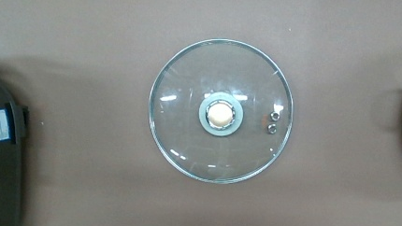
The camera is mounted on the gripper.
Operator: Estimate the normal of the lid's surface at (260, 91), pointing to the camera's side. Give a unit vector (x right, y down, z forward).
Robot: x=-0.09, y=0.04, z=-0.99
